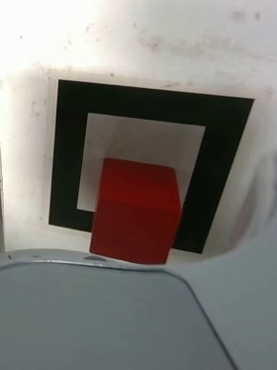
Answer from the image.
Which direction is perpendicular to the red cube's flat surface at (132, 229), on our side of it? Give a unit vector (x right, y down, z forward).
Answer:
x=0.02, y=0.55, z=-0.83
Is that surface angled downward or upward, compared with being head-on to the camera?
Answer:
down
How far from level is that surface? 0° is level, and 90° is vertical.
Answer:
2°
